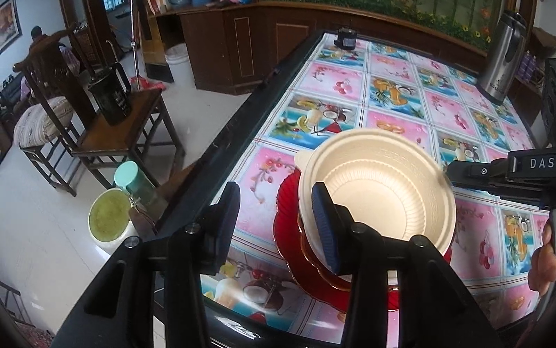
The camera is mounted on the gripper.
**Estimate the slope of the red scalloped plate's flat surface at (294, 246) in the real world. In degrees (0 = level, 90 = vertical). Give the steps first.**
Normal (right, down, forward): x=-0.04, y=-0.49, z=-0.87
Up: x=0.00, y=-0.56, z=-0.83
Result: 6°

